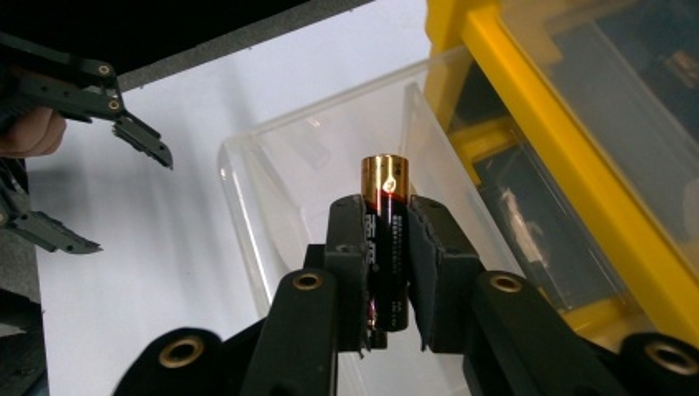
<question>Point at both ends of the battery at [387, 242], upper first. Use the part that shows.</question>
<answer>[385, 154] and [389, 335]</answer>
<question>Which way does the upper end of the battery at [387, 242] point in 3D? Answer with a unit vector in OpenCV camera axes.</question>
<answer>x=0.00, y=-0.96, z=0.28</answer>
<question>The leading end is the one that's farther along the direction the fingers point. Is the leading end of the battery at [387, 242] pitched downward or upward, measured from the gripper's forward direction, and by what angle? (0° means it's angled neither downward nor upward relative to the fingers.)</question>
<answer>Up by 56°.</answer>
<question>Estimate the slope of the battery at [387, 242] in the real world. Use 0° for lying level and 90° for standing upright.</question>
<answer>6°.</answer>
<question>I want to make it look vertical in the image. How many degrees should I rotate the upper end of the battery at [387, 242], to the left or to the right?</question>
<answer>Turn it right by 1°.</answer>
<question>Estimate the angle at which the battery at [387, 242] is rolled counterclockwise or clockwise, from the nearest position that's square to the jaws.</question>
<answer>0°.</answer>
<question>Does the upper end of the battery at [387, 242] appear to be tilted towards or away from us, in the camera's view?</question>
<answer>Away.</answer>
